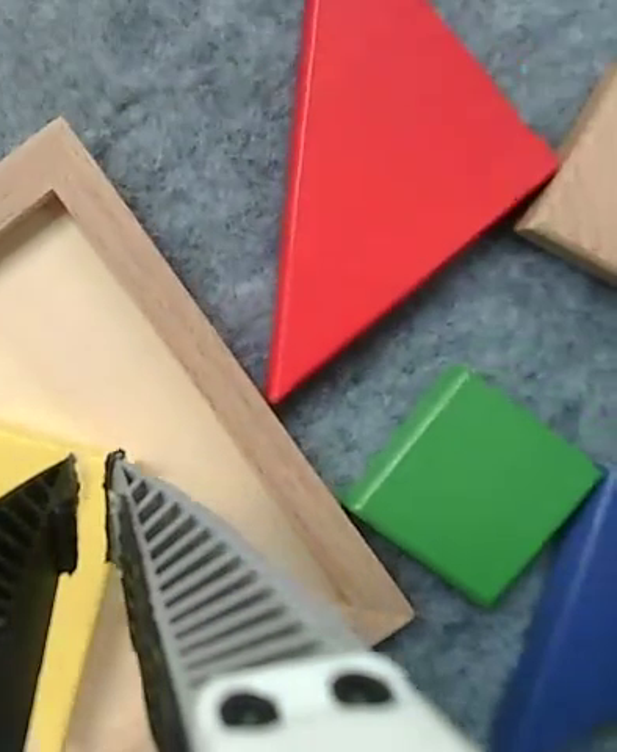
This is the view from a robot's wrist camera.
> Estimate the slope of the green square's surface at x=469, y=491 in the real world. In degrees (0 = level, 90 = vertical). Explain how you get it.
Normal (right, down, forward): [0.20, 0.11, -0.97]
Up: [0.21, 0.11, -0.97]
Result: 1°
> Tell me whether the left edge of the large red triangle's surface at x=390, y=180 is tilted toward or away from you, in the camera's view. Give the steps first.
Normal (right, down, forward): [0.18, 0.11, -0.98]
Result: toward me
